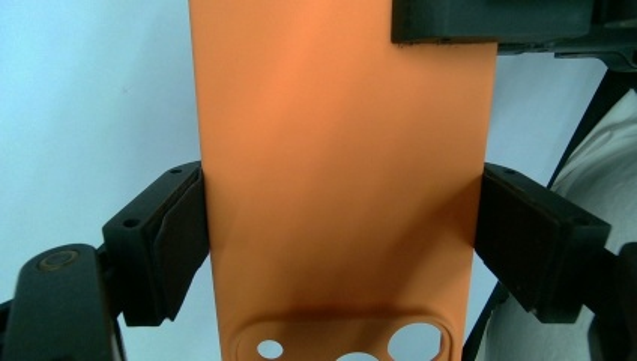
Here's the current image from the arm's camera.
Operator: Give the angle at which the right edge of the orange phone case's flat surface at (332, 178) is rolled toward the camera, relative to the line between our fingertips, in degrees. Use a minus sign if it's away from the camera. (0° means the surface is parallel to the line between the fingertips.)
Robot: -1
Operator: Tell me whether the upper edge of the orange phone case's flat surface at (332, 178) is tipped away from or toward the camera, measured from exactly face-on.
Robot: Toward
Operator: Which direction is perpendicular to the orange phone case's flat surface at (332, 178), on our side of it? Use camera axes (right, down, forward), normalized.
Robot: x=0.01, y=0.24, z=-0.97
